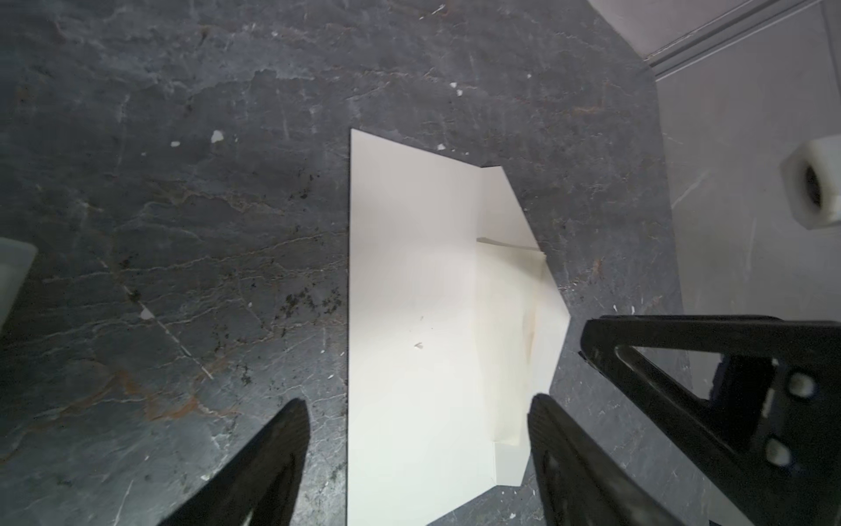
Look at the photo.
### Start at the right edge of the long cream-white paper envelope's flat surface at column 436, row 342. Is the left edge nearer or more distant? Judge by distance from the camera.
Nearer.

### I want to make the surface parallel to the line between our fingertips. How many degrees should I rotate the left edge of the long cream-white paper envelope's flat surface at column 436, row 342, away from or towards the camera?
Turn it away from the camera by 33°.

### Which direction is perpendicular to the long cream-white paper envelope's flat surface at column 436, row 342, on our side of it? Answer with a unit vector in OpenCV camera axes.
x=0.55, y=-0.08, z=-0.83

